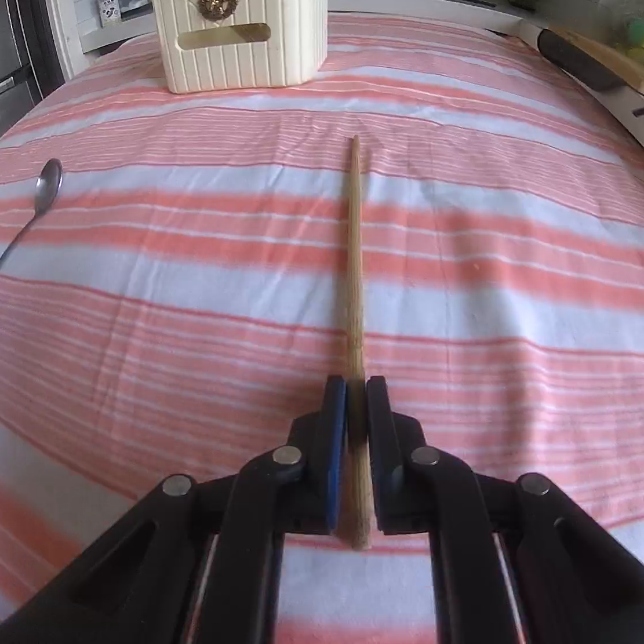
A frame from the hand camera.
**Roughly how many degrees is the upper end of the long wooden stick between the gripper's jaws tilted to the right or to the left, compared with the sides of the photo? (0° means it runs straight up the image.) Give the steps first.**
Ends: upper (353,136); lower (359,549)
Result: Left by 1°.

